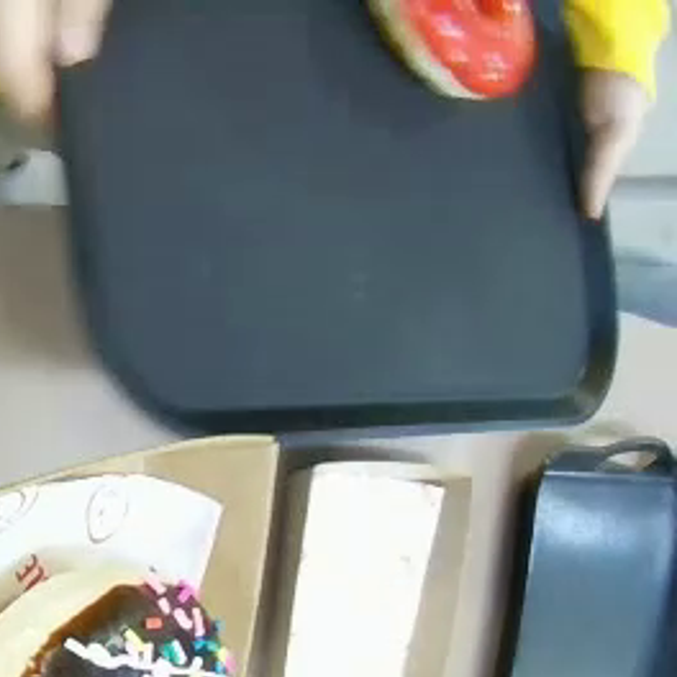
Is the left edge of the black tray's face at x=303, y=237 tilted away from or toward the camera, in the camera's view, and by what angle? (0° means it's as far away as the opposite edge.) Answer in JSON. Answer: {"direction": "toward", "degrees": 38}
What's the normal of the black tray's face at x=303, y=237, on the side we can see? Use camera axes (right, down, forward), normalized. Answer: (0.64, 0.07, -0.76)
